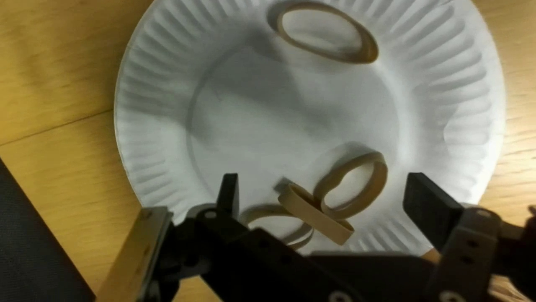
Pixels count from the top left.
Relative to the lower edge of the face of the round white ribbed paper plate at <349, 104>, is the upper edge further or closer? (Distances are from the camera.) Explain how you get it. Normal (right, down, forward): [-0.17, 0.41, -0.90]
Result: Closer
